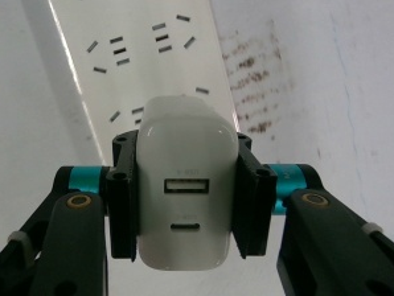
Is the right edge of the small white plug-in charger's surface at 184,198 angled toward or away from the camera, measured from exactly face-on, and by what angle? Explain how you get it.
Normal (right, down, forward): [0.15, 0.30, -0.94]
Result: 7 degrees away from the camera
